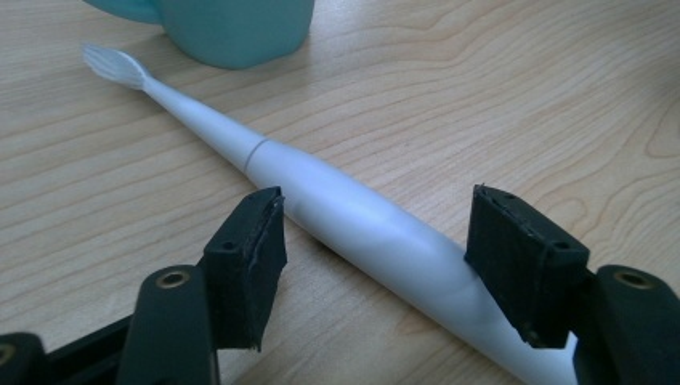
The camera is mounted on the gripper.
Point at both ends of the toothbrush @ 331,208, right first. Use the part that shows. 577,378 and 88,40
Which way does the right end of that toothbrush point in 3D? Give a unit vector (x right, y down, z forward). (0.81, 0.55, -0.22)
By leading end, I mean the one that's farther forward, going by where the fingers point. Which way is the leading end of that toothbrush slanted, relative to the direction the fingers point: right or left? left
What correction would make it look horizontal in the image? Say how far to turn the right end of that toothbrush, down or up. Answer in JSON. {"turn": "up", "degrees": 35}
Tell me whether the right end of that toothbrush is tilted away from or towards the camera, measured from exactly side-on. towards
